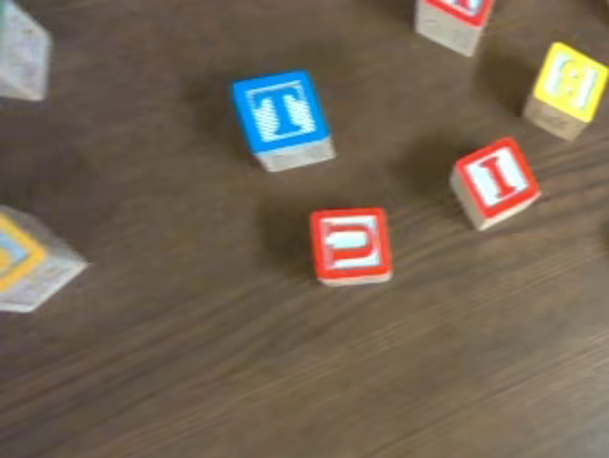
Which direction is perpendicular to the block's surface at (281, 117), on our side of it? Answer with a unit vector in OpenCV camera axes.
(-0.13, -0.16, -0.98)
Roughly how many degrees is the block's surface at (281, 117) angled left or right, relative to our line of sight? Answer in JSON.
{"direction": "left", "degrees": 9}
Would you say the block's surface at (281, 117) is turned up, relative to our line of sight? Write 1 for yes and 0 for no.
1
